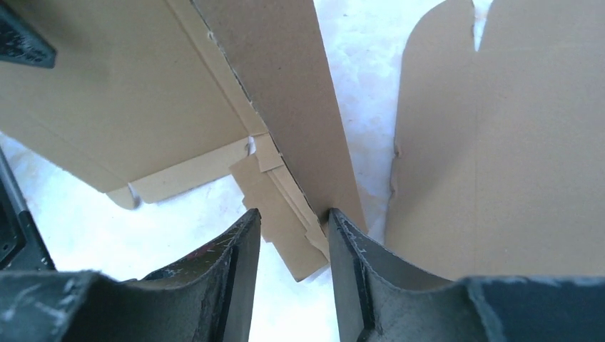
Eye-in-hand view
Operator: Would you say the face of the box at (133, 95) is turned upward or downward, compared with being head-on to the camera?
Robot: Downward
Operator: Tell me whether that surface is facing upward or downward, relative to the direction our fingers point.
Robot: Downward
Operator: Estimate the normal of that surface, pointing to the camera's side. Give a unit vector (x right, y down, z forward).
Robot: [0.26, 0.82, -0.52]
